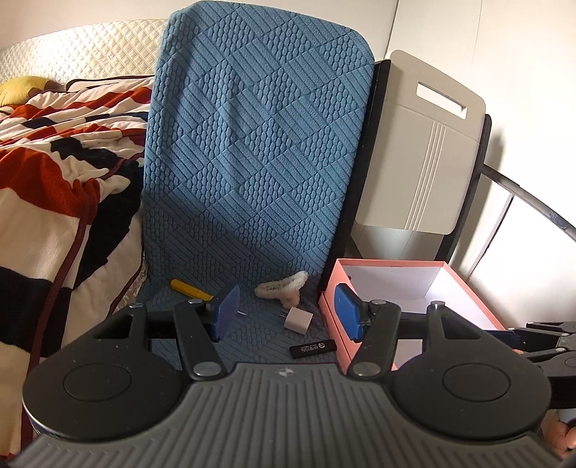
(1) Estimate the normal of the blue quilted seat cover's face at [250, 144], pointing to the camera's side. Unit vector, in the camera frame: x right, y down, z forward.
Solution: x=0.13, y=0.43, z=-0.89
